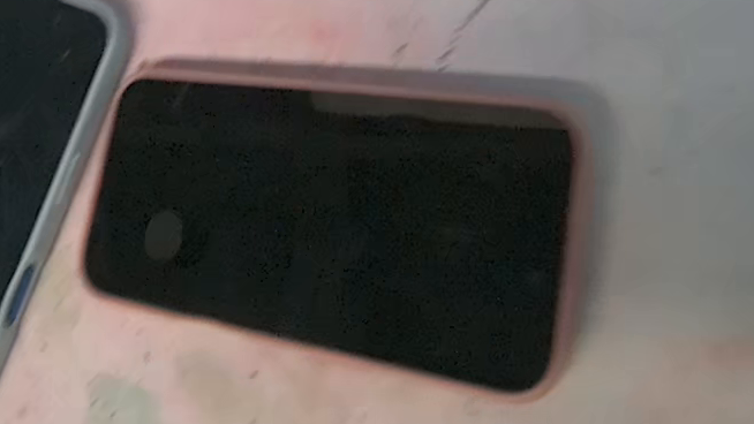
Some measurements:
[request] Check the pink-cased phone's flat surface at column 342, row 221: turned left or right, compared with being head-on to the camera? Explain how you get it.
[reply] Normal (right, down, forward): x=-0.25, y=-0.17, z=-0.95
Result: left
